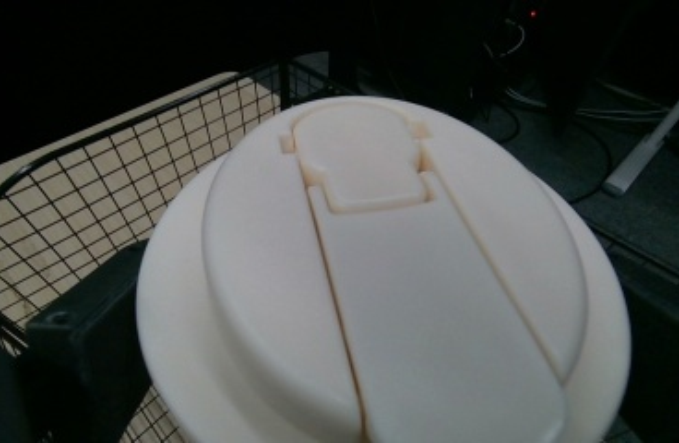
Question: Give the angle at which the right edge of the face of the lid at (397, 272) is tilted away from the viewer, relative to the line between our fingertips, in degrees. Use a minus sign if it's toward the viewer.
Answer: 2

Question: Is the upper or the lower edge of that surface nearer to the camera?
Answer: lower

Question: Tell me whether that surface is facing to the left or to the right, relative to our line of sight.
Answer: right

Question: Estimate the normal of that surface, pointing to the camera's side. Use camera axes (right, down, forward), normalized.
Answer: [0.08, -0.63, -0.77]

